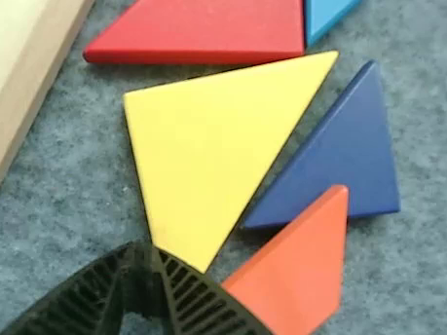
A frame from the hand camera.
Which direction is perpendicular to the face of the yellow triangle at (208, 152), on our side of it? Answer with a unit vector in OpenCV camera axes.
x=0.16, y=-0.11, z=-0.98
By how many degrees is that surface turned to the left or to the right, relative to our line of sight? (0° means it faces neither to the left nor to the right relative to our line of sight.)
7 deg to the right
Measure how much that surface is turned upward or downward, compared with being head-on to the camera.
9 deg upward
